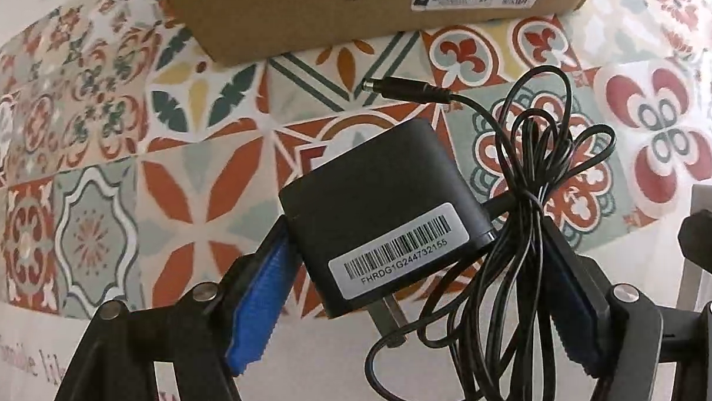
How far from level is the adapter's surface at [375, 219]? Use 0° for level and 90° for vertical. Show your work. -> Normal (right, down, forward): (-0.27, -0.15, -0.95)
Up: (-0.12, -0.19, -0.97)
Result: 9°
